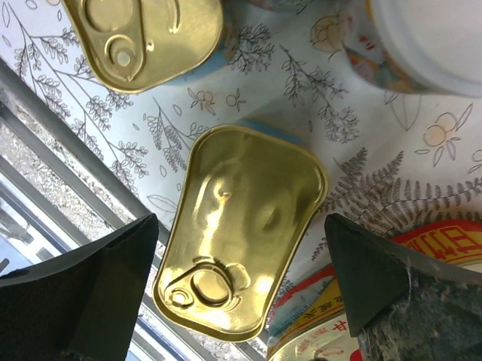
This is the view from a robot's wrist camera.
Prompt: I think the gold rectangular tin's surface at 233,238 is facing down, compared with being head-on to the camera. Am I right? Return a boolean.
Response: true

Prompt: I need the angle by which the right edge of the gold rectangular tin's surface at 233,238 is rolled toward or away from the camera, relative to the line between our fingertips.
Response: 5 degrees toward the camera

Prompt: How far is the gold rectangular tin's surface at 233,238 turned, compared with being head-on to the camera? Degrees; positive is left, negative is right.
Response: 8

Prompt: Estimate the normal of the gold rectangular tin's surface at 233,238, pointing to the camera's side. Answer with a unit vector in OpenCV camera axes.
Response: (-0.10, 0.29, -0.95)

